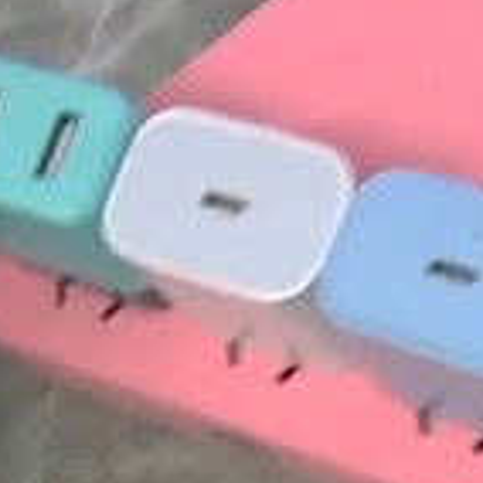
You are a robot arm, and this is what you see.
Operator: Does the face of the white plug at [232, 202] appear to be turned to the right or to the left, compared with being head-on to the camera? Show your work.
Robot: Normal (right, down, forward): (-0.32, -0.34, -0.88)
Result: To the left
